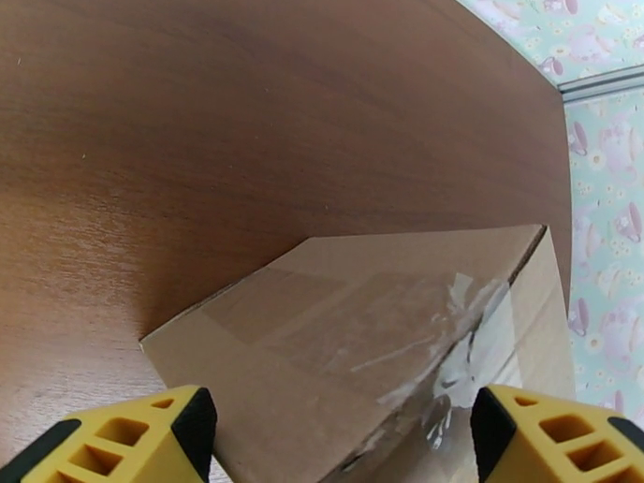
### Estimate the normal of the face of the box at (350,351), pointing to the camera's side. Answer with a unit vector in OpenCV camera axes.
(-0.38, -0.89, -0.26)

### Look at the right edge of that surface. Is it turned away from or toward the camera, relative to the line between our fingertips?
Toward.

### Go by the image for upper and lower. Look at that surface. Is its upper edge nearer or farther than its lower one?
Farther.

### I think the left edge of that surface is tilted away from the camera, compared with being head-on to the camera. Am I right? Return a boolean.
True

